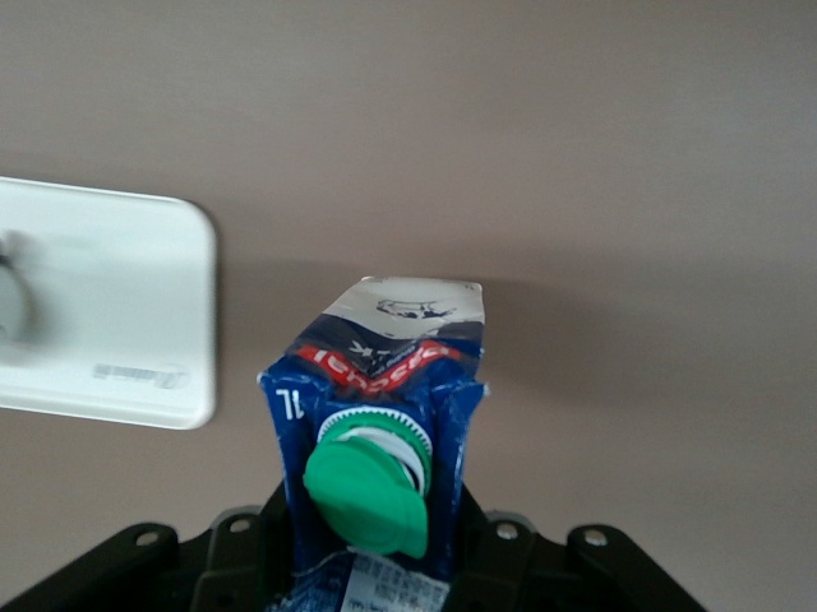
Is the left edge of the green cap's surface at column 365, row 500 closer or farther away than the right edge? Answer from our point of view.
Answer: Farther away.
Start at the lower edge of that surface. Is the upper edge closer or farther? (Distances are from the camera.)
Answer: Closer.
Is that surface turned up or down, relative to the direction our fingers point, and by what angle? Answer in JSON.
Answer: {"direction": "down", "degrees": 7}
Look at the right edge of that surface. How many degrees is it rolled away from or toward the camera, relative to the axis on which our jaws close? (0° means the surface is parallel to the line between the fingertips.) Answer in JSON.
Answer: {"direction": "toward", "degrees": 15}
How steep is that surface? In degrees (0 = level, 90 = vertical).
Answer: 12°.
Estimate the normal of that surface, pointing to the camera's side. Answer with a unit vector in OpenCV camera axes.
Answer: [-0.25, 0.22, -0.94]
